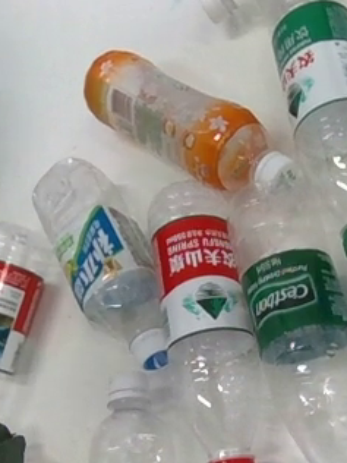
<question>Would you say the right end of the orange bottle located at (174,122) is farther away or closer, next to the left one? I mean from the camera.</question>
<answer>Closer</answer>
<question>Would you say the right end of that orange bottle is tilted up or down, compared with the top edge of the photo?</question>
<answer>Down</answer>
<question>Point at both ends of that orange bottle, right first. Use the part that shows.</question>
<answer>(255,170) and (88,71)</answer>
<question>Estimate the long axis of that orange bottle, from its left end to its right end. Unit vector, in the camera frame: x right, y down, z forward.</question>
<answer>[0.63, 0.45, -0.63]</answer>
